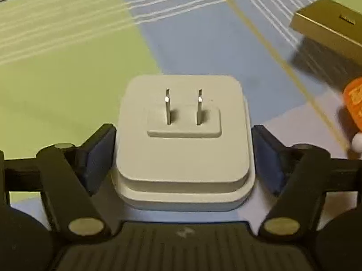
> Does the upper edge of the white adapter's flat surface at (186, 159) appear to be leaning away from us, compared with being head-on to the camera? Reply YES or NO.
YES
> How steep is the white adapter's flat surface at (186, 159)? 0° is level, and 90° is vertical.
1°.
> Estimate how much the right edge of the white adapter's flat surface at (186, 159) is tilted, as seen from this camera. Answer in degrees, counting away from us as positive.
1
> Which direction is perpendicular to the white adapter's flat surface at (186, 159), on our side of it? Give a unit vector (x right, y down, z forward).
x=0.00, y=-0.45, z=-0.89
